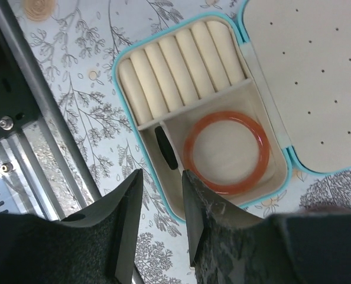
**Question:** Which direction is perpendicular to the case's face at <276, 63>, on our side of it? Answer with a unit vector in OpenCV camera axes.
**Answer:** (-0.09, 0.05, -0.99)

